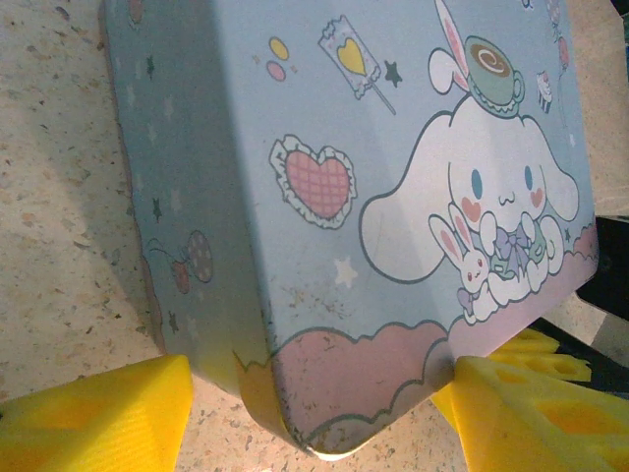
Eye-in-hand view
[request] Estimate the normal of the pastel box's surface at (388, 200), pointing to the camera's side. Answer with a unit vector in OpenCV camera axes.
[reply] [0.60, -0.08, -0.79]
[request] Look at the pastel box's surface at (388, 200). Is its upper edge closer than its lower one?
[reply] no
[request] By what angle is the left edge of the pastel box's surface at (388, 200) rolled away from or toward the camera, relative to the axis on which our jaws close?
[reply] 38° toward
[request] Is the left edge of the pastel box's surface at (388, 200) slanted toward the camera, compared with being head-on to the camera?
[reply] yes
